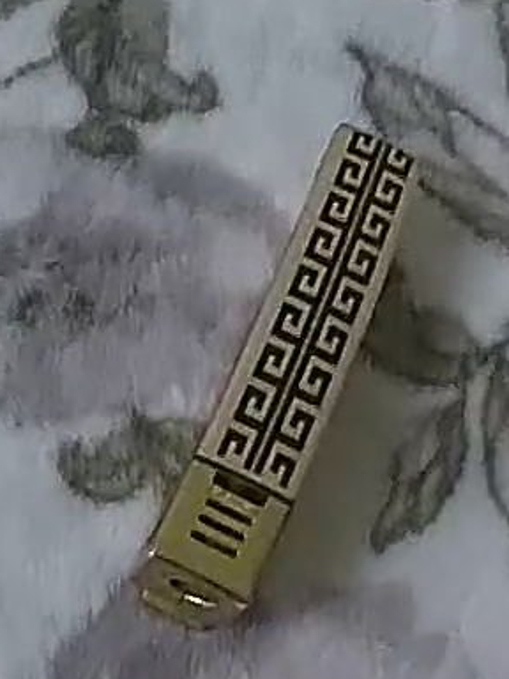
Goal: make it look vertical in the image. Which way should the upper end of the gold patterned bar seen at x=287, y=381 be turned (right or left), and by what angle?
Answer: turn it 23° left
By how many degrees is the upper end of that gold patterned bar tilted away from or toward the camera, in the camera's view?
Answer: 29° away
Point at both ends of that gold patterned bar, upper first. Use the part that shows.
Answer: x=385, y=134 and x=176, y=624
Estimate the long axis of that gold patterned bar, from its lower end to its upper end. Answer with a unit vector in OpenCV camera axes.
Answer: [0.37, -0.80, 0.47]
